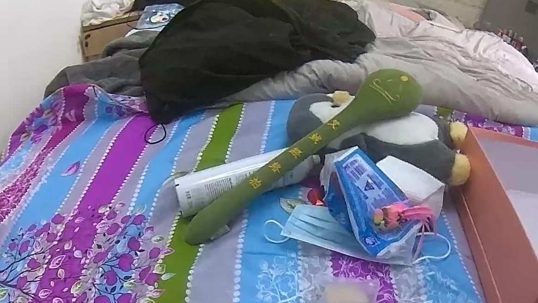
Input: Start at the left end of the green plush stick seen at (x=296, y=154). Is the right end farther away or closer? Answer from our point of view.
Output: Farther away
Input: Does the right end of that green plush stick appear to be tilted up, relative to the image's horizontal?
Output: Yes
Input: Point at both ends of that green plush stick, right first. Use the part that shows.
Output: (x=414, y=77) and (x=185, y=242)
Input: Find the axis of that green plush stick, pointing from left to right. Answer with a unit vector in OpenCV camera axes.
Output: [0.79, -0.56, 0.23]
